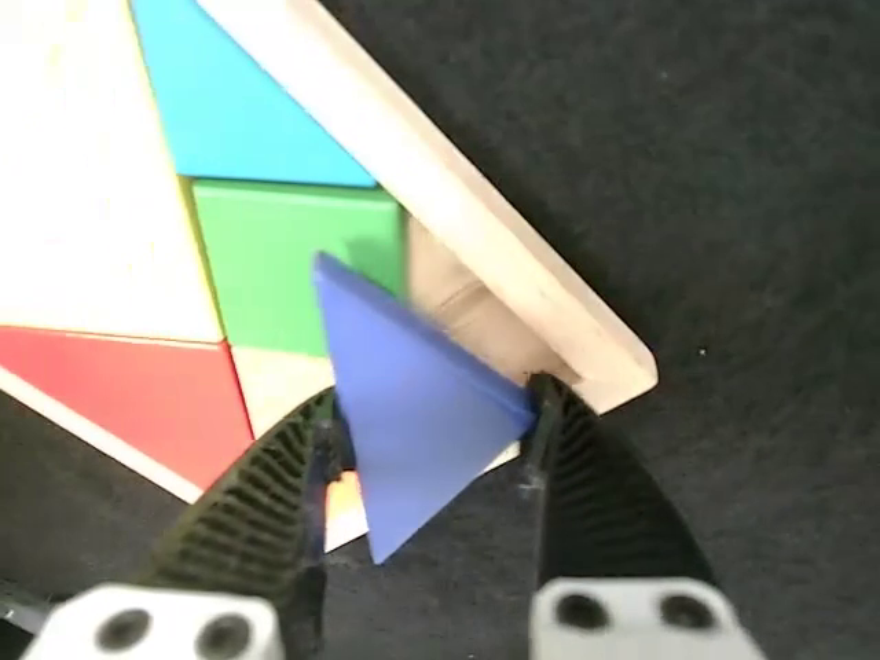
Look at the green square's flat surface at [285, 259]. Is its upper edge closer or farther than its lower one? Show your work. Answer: Normal (right, down, forward): (-0.11, 0.62, -0.78)
Result: Closer
